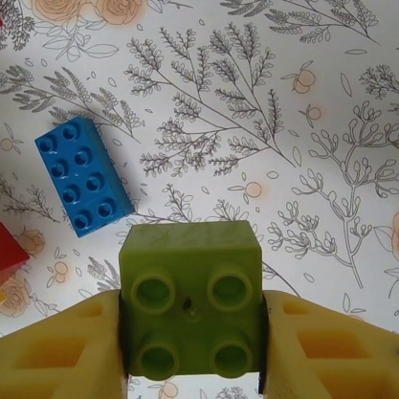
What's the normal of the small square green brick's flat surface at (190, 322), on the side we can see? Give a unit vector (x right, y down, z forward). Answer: x=0.01, y=0.16, z=-0.99
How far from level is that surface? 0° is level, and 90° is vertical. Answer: 9°
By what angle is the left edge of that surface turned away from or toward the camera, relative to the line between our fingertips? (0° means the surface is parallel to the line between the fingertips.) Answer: Away by 1°
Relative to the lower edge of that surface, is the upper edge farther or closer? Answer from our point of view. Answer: Closer
